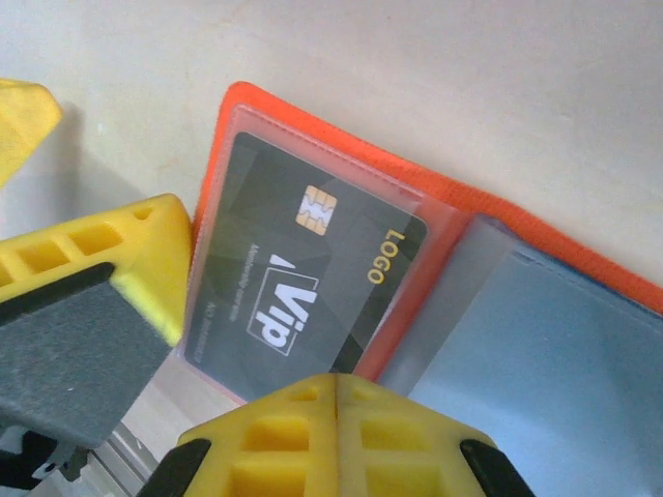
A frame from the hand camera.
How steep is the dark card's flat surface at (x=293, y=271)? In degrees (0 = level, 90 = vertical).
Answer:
9°
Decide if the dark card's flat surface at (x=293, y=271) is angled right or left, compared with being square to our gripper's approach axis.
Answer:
Left
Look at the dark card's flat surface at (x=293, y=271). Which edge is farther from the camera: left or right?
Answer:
The left edge
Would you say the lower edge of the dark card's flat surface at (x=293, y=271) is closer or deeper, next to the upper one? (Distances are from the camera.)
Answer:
Deeper
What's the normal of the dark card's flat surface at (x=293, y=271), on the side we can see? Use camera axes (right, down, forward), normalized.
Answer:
x=-0.40, y=0.28, z=-0.87
